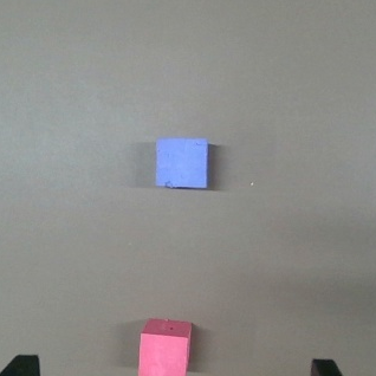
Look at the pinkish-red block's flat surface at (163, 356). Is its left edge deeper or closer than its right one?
deeper
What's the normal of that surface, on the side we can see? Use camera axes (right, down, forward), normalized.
[-0.10, 0.07, -0.99]
